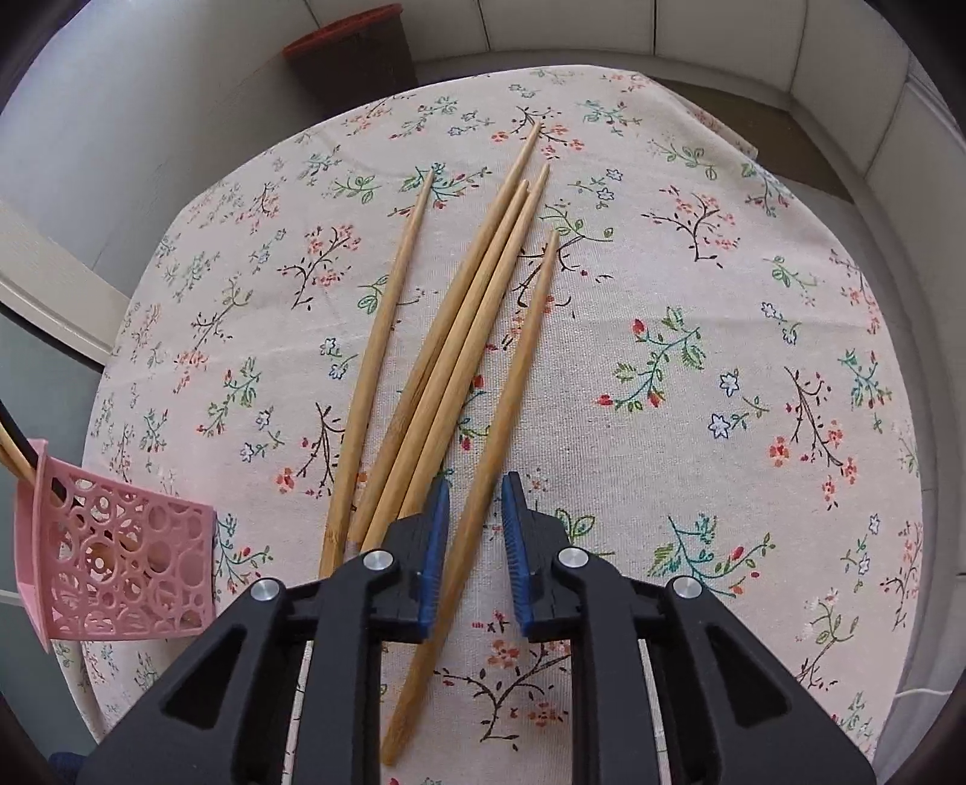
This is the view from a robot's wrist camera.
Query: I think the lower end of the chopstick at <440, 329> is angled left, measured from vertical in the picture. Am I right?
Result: yep
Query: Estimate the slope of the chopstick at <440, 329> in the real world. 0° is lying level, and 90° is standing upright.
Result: 0°
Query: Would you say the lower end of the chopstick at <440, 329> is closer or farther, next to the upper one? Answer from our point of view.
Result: closer
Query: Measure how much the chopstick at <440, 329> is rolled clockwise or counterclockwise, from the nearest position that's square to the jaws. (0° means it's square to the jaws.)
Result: 23° clockwise
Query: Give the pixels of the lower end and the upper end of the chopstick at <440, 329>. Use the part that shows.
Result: <352, 544> and <541, 124>
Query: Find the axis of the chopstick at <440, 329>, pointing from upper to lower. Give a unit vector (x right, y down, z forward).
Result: x=-0.35, y=0.90, z=-0.25
